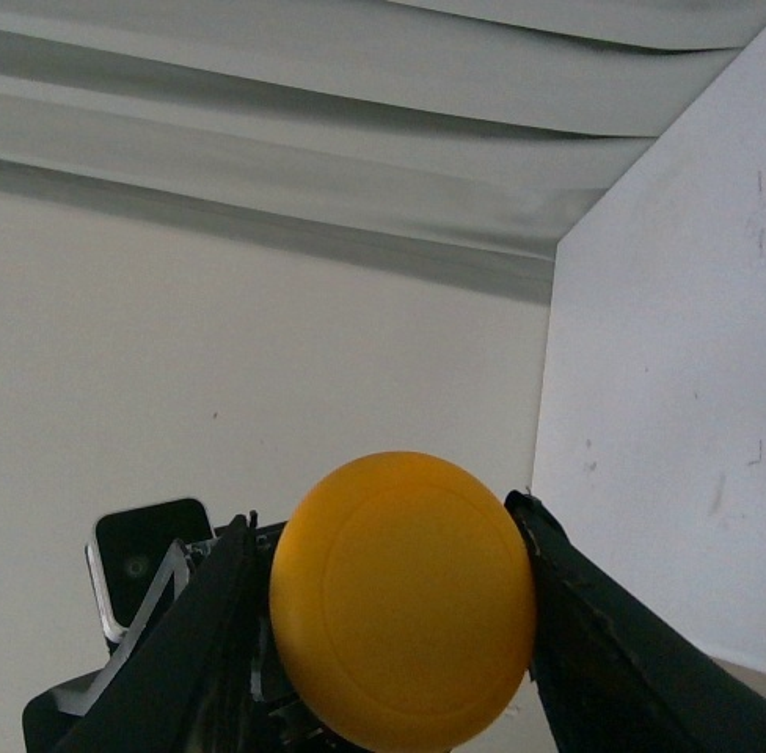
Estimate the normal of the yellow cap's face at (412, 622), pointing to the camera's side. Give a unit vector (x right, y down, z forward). [0.20, -0.28, -0.94]
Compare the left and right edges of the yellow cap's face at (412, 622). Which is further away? right
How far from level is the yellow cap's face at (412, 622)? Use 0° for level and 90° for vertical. 89 degrees
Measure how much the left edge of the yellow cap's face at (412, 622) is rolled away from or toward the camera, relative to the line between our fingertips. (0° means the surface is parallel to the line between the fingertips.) 4 degrees toward
